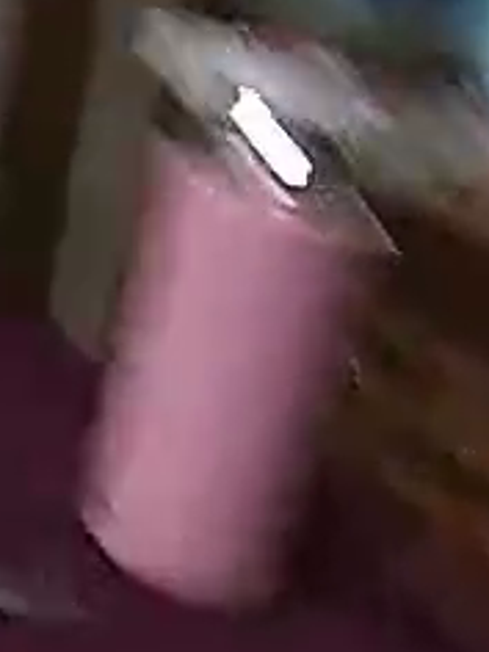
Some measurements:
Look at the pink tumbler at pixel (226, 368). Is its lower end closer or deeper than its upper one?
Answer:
deeper
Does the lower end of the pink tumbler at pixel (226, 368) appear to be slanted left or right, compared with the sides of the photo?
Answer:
left
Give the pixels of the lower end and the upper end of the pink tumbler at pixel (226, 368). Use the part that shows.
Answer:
(172, 597) and (274, 140)
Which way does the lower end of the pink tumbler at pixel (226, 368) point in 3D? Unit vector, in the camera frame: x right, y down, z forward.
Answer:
(-0.23, 0.95, 0.21)
